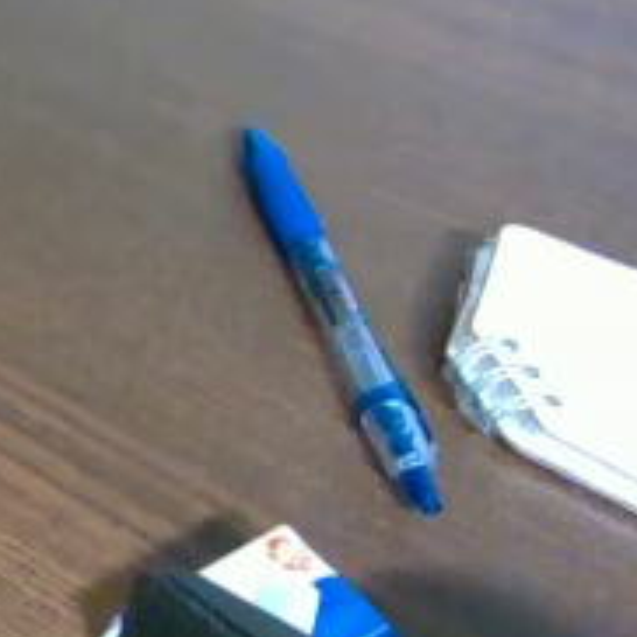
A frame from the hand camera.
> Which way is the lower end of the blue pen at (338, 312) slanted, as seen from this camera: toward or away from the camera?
Toward
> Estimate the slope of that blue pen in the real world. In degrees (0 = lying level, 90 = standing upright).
1 degree
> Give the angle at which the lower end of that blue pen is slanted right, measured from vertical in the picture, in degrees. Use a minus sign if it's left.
27
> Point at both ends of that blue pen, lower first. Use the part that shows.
(440, 511) and (246, 131)
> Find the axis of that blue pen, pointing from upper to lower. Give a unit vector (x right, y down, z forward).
[0.30, 0.75, -0.60]
